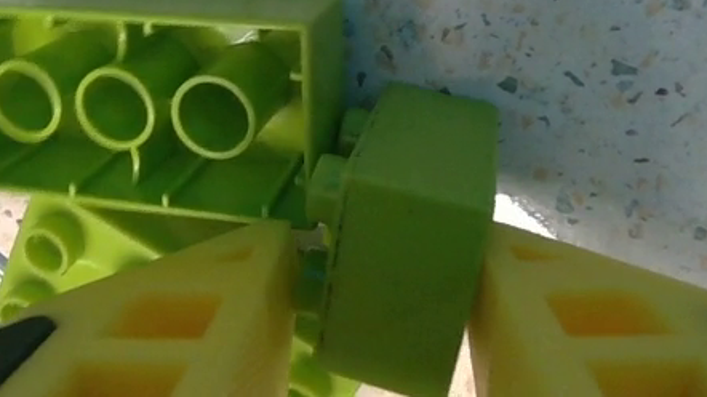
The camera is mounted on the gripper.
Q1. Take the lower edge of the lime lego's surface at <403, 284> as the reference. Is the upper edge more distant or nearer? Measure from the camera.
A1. Nearer

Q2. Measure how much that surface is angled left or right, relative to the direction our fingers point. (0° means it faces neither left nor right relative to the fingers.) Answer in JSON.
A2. {"direction": "left", "degrees": 13}

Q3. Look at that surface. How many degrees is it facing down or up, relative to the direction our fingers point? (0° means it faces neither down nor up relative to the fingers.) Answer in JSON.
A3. {"direction": "up", "degrees": 12}

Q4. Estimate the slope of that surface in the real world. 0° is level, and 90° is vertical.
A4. 1 deg

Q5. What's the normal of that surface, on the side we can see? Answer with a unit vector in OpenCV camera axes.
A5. [-0.25, 0.49, -0.84]

